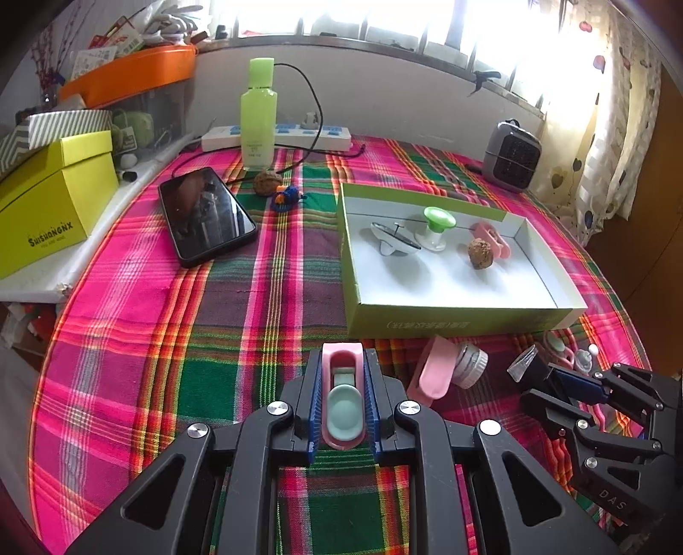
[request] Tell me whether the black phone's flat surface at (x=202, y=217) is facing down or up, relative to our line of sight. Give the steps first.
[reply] Normal (right, down, forward): (0.16, -0.64, -0.75)
Result: up
